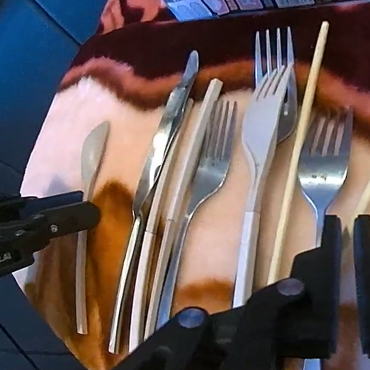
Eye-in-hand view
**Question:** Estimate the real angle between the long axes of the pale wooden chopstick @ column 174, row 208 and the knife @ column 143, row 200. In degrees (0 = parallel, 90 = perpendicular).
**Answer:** 1°

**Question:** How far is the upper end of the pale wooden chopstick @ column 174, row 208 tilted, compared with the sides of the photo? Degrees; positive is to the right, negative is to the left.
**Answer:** 15

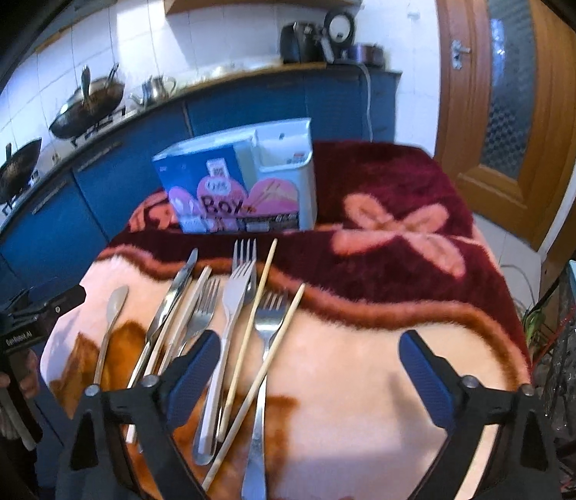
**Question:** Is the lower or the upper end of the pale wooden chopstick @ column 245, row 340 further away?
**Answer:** the upper end

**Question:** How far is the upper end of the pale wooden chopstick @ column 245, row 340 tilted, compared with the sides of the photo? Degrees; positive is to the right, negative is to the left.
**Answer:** 16

